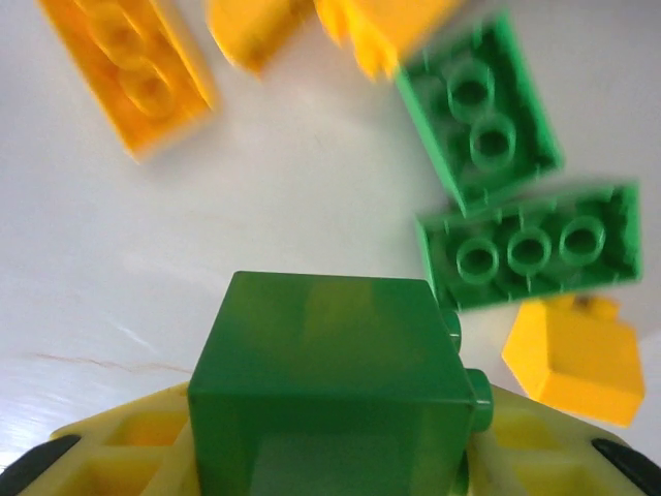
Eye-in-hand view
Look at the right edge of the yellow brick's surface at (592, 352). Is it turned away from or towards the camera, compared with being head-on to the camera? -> Away.
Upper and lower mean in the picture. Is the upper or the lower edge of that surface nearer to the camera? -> Lower.
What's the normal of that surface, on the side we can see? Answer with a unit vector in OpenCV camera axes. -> x=0.12, y=-0.55, z=-0.83
